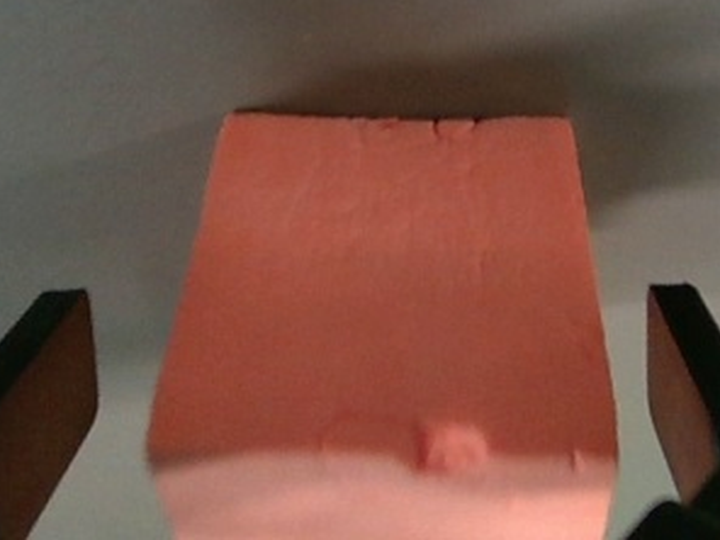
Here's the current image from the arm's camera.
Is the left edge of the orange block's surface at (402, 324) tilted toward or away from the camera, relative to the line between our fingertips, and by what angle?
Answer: 1 degree toward the camera
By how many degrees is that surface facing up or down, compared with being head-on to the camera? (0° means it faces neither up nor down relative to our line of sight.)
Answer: 34 degrees up
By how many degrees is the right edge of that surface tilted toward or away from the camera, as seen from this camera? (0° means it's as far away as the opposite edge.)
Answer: 1 degree toward the camera
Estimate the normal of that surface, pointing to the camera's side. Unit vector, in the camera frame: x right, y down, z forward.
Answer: x=-0.04, y=-0.60, z=-0.80
